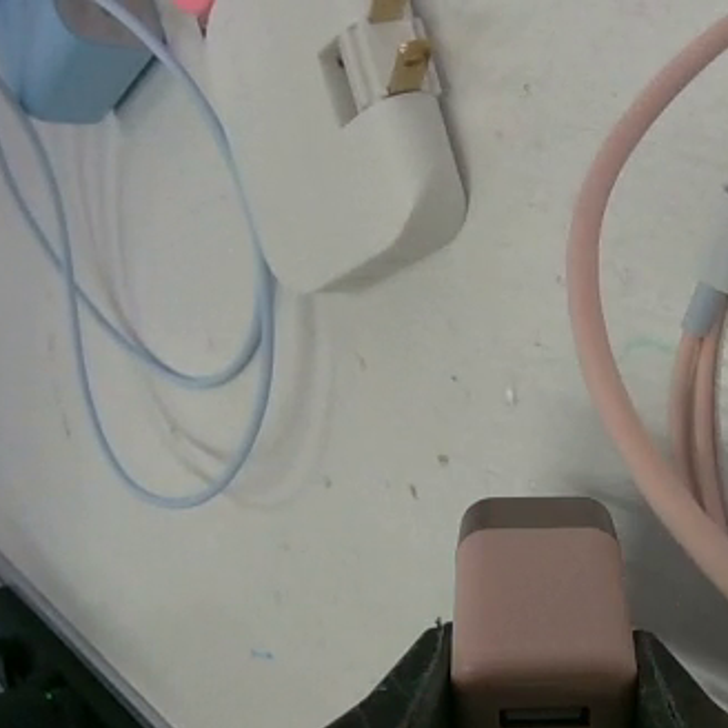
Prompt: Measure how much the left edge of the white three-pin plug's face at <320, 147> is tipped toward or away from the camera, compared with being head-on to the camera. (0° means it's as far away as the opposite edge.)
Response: 53 deg away

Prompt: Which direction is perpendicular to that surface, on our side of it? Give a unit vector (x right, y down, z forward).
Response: x=-0.77, y=0.16, z=-0.61

